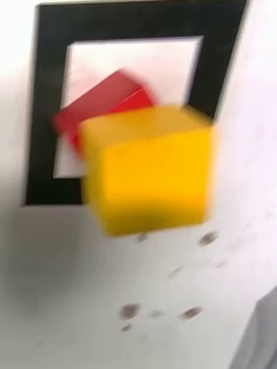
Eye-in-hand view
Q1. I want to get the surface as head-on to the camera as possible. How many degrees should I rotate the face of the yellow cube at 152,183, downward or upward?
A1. Turn it 23 degrees upward.

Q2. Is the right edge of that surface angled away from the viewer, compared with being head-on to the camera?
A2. Yes.

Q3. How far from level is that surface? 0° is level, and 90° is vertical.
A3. 1 degree.

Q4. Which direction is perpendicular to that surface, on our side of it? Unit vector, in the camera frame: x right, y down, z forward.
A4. x=0.32, y=0.37, z=-0.87

